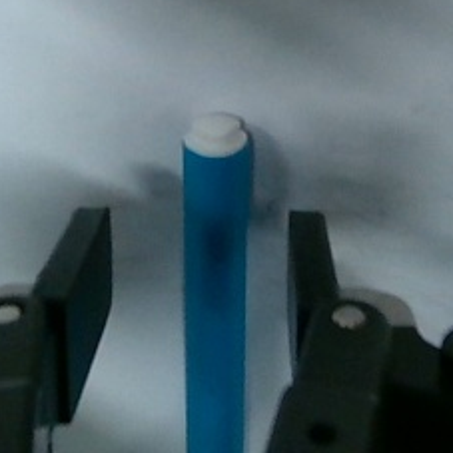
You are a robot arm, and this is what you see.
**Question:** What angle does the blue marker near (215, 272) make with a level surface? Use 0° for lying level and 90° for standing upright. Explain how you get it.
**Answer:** Ends: upper (216, 114); lower (215, 452)
Axis, lower to upper (right, down, forward): (0.00, -0.87, -0.49)
Up: (-0.10, 0.47, -0.88)
Result: 1°

